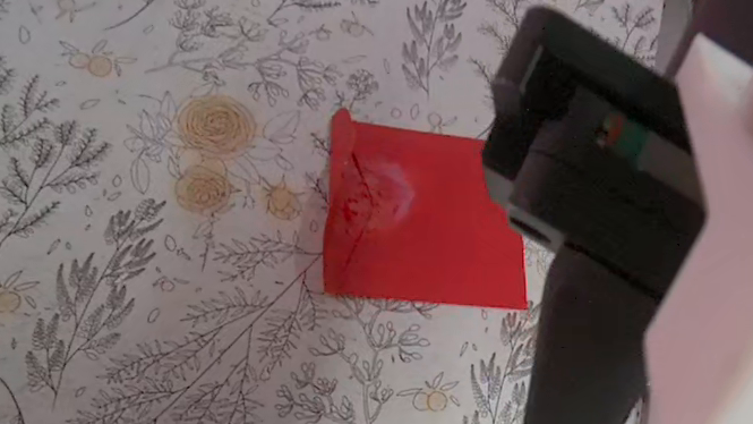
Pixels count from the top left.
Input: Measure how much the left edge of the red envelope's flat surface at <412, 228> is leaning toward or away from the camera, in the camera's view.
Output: Toward by 5 deg
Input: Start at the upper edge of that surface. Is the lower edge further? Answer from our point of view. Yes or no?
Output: No
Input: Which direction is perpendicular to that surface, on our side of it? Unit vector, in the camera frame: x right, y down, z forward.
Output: (0.03, -0.58, -0.82)
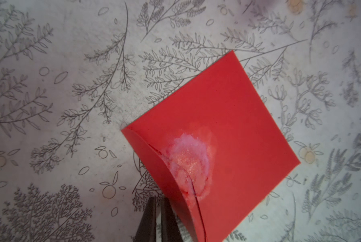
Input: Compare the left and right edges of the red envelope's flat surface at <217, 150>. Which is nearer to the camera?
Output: Left
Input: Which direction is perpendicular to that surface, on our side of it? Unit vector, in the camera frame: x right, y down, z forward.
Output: (0.28, -0.06, -0.96)
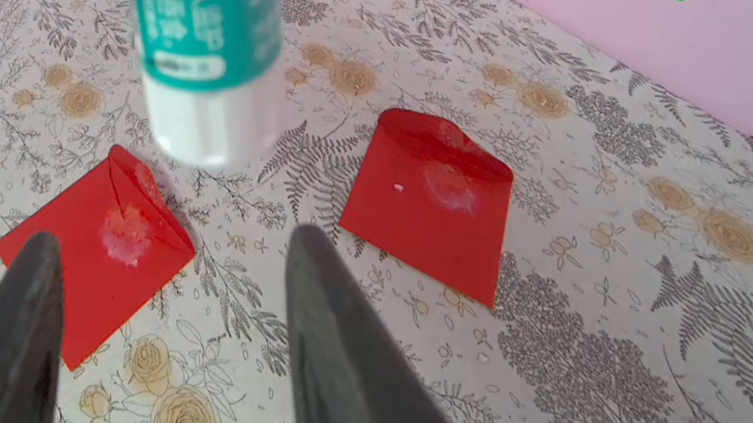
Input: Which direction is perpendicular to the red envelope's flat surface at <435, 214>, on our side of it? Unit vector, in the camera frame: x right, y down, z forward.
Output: (0.18, -0.57, -0.80)
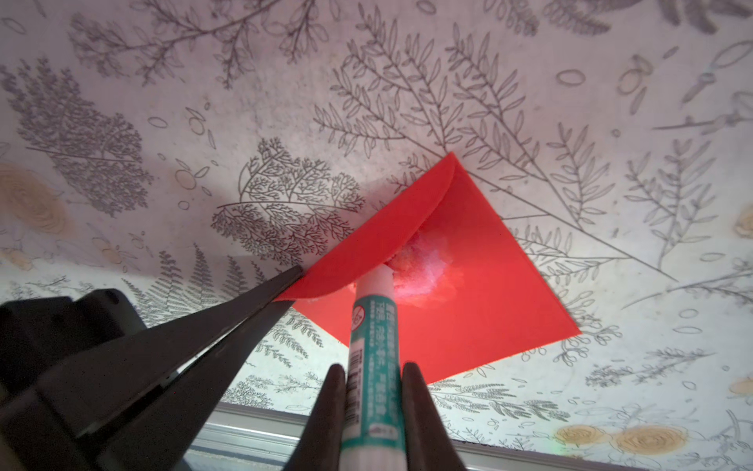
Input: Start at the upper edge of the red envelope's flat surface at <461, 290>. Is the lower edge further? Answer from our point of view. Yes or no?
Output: Yes
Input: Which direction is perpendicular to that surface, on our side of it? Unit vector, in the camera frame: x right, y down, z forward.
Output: (-0.05, 0.58, -0.81)
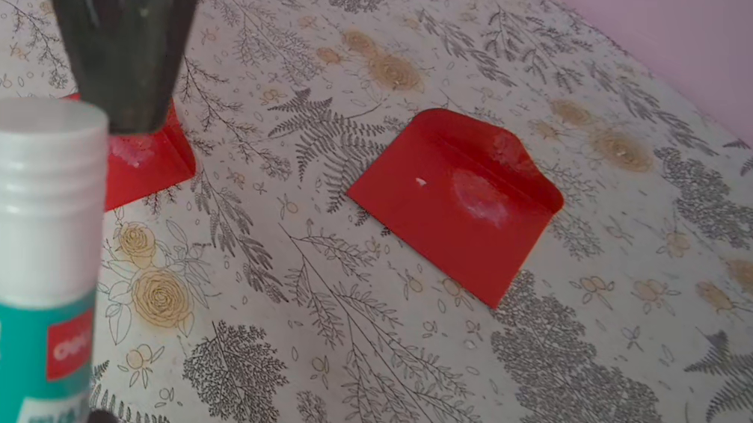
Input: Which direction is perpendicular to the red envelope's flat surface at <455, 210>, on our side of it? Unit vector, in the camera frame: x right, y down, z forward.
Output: (0.47, -0.52, -0.71)
